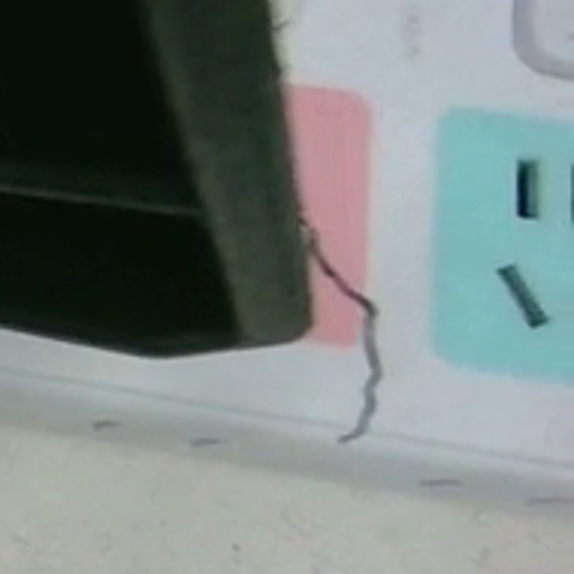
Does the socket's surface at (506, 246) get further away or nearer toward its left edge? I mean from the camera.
Nearer.
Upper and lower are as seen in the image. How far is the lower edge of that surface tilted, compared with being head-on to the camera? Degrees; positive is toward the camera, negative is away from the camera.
10
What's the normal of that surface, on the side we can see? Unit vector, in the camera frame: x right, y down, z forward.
[0.52, -0.11, -0.84]
